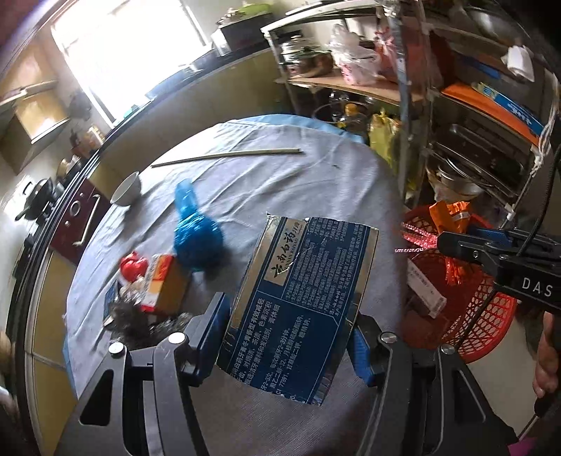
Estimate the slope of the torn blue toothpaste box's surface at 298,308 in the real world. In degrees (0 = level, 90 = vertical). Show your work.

Normal (right, down, forward): [-0.14, -0.38, -0.91]
Up: [-0.32, -0.58, -0.75]
Result: 18 degrees

